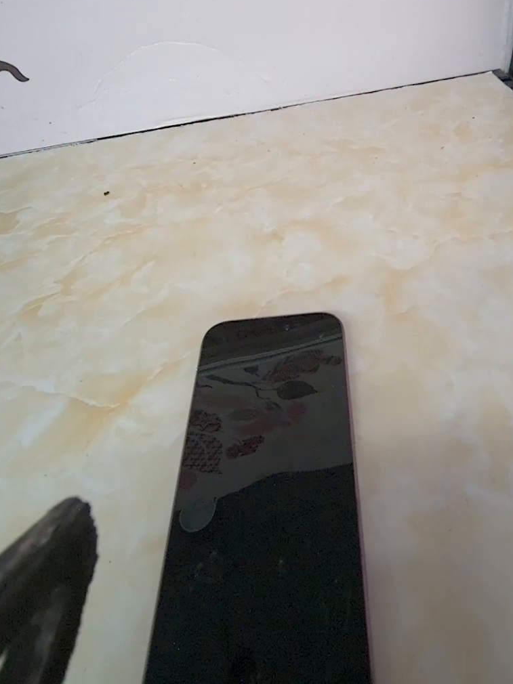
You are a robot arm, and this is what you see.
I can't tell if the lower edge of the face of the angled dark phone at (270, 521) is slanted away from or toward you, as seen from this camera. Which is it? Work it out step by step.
Normal (right, down, forward): (-0.20, -0.60, -0.78)
Result: toward
